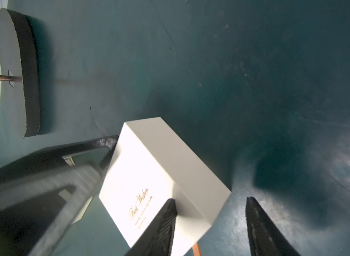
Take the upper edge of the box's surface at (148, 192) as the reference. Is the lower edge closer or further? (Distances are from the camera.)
Further
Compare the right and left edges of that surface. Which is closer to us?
Right
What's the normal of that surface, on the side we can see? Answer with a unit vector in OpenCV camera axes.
[-0.61, 0.09, -0.78]
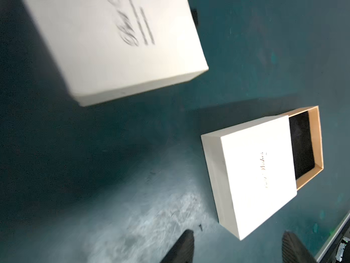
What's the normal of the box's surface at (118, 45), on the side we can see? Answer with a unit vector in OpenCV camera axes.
[0.29, -0.01, -0.96]
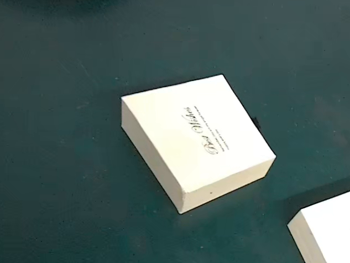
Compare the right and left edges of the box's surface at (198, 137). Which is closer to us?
Left
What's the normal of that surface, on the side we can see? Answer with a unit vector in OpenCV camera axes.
[0.10, -0.54, -0.83]
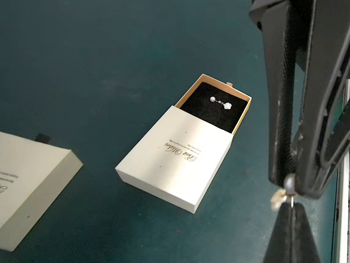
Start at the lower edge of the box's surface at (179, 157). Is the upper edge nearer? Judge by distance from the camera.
No
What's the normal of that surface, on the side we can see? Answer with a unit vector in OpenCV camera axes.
[-0.07, -0.51, -0.86]
